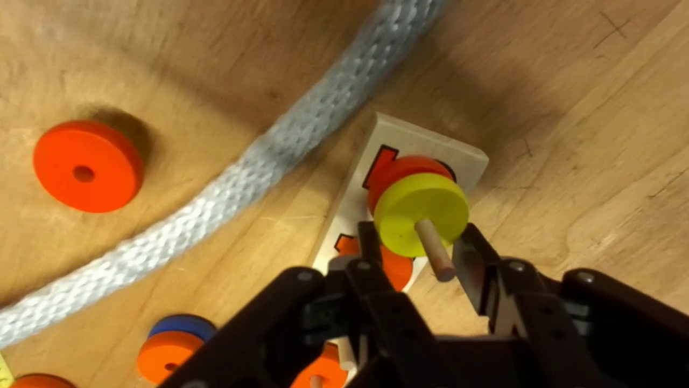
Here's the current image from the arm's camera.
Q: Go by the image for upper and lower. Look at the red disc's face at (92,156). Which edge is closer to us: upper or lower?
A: Upper.
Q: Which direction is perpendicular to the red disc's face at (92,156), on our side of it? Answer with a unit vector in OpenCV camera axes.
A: [0.09, 0.48, -0.87]
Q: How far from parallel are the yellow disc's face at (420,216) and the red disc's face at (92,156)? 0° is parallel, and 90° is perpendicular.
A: 1°.
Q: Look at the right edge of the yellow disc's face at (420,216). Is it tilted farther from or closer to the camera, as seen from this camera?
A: Farther.
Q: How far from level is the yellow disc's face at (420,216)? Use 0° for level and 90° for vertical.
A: 2°.
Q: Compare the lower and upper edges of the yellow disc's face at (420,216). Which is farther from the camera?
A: Lower.
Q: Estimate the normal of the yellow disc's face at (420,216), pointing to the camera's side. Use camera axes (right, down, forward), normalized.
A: [0.08, 0.49, -0.87]
